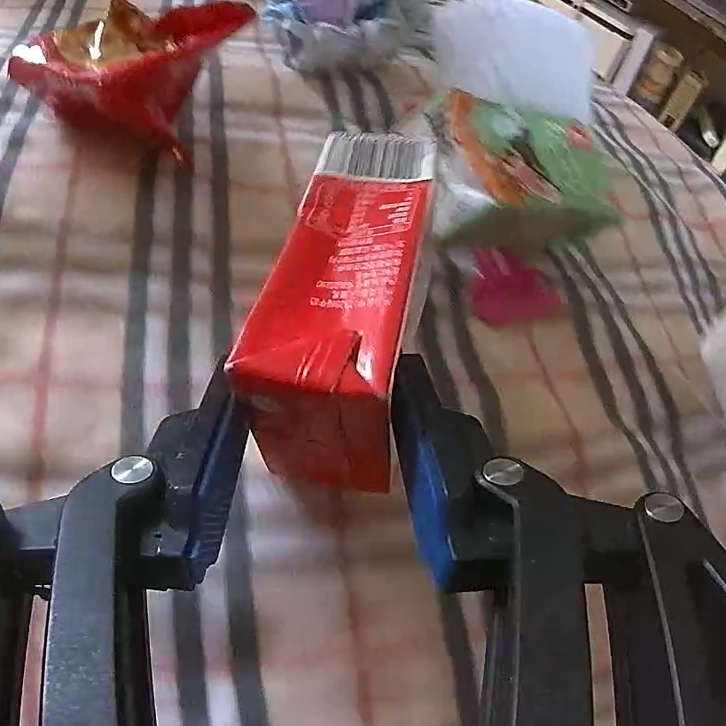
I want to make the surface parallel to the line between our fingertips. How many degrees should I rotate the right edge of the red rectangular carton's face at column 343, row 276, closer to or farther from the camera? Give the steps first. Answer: Normal (right, down, forward): [-0.06, -0.54, -0.84]
Line between the fingertips: [0.99, -0.01, 0.10]
Result: Turn it farther from the camera by 8 degrees
